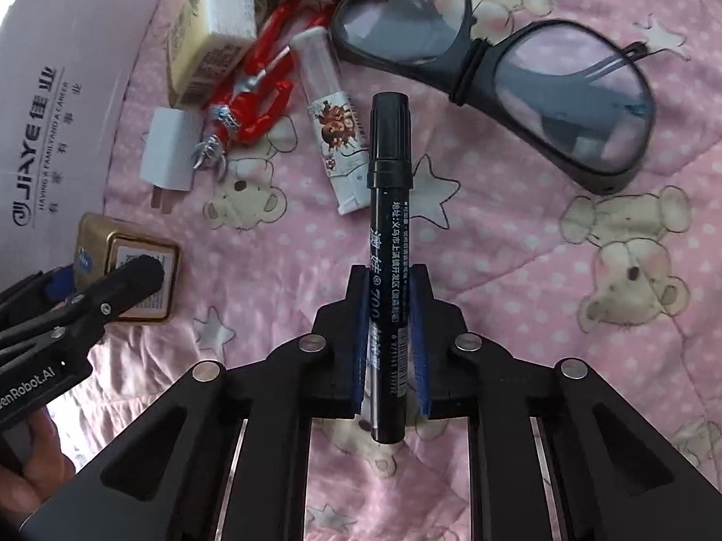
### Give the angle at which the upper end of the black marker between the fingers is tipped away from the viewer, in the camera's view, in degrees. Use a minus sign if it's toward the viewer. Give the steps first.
Ends: upper (390,92); lower (385,443)
Axis, lower to upper (right, down, forward): [0.01, -0.99, -0.15]
Result: -11

